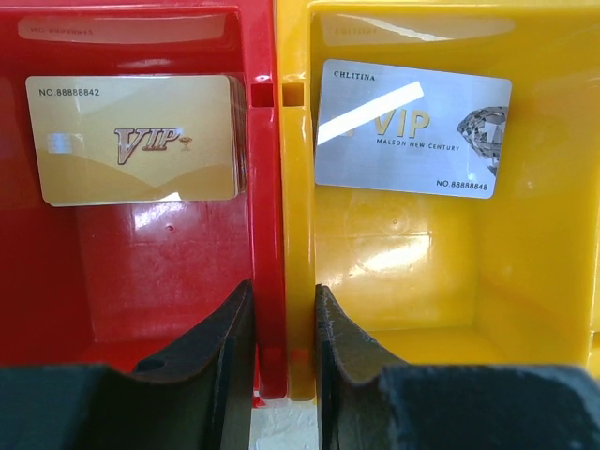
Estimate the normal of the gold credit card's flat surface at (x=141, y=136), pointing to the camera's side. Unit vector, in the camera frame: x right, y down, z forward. x=0.00, y=0.23, z=-0.97
